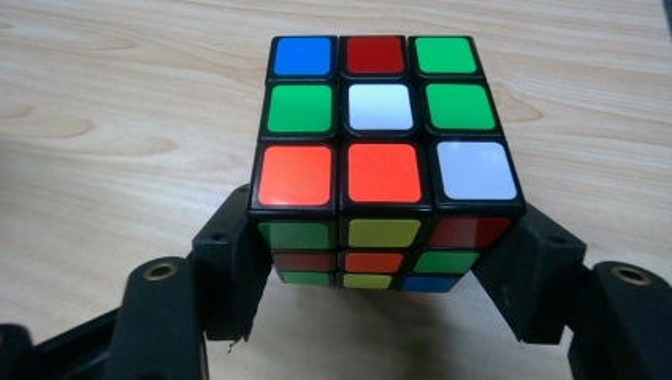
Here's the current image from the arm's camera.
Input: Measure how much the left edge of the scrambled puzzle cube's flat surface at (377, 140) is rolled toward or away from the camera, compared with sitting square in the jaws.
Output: away by 2°
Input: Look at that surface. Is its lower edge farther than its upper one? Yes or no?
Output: no
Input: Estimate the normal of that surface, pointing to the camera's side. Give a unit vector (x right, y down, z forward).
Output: (-0.02, -0.46, -0.89)
